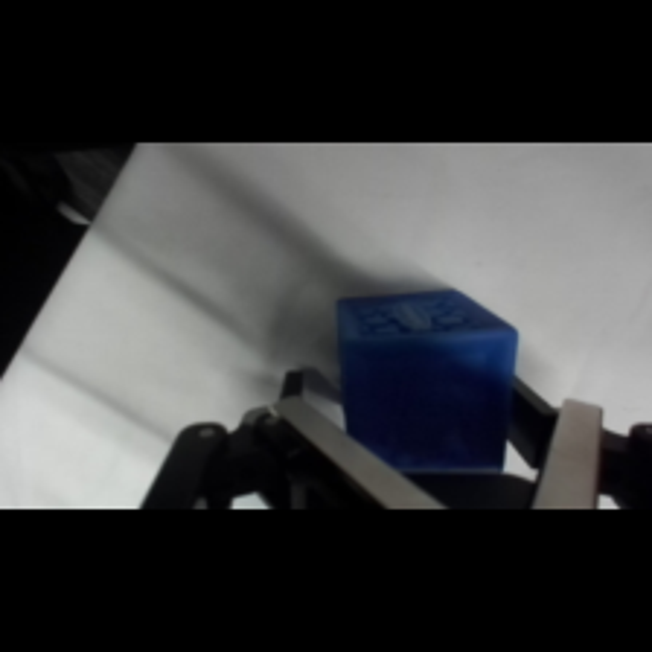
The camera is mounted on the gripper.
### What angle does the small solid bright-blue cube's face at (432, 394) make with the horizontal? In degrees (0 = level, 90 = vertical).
2°

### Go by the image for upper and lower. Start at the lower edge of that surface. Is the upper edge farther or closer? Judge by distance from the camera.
closer

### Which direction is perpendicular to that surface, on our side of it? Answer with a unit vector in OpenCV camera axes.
(0.00, 0.28, -0.96)

